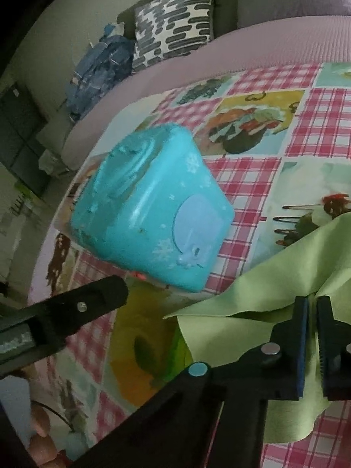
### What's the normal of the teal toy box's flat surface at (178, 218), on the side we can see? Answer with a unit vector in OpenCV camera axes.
(0.69, 0.21, -0.69)

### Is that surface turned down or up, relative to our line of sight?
Down

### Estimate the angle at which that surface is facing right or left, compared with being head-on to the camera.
Right by 45 deg

